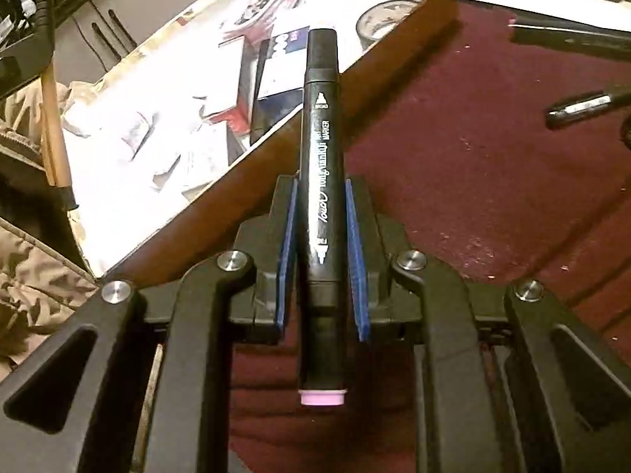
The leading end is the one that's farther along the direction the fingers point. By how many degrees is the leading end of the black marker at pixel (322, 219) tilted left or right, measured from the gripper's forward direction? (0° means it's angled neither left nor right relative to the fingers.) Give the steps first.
Ends: upper (320, 29); lower (325, 405)
Axis, lower to upper (right, down, forward): [0.00, -0.96, 0.30]
Fingers: [0.01, -0.61, 0.79]
Result: 1° left
